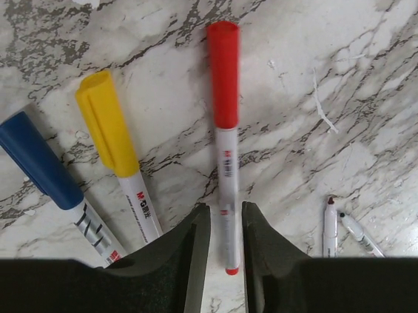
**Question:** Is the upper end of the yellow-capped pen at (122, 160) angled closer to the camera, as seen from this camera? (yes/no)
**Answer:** Yes.

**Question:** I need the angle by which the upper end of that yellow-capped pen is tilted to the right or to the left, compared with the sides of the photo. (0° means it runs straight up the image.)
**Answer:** Left by 23°.

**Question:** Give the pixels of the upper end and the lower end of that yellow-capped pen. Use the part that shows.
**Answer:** (85, 75) and (156, 238)

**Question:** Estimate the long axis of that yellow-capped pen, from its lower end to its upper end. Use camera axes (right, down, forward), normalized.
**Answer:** x=-0.19, y=-0.83, z=-0.52

